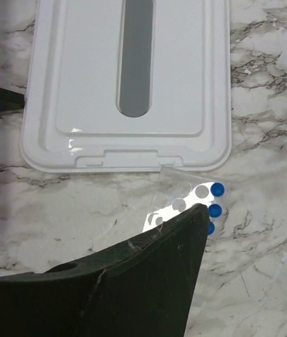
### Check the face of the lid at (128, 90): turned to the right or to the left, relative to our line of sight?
Left

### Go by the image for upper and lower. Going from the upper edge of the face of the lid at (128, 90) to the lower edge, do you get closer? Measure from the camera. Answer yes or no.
Yes

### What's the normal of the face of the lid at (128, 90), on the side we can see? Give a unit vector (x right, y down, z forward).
[-0.22, -0.22, -0.95]

